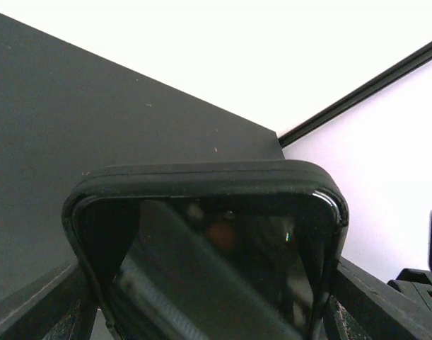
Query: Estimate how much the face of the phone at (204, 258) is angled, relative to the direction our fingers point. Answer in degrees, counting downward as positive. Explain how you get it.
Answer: Normal (right, down, forward): (-0.01, 0.44, -0.90)
Fingers: (-0.01, -0.42, 0.91)
Result: 1
